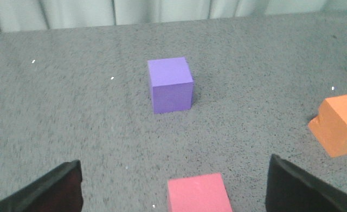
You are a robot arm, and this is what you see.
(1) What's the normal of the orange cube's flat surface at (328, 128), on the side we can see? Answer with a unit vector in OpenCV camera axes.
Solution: x=-0.97, y=0.20, z=-0.13
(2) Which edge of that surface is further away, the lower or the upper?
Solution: lower
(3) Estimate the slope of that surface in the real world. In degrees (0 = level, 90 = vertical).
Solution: 87 degrees
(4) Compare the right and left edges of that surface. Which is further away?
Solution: left
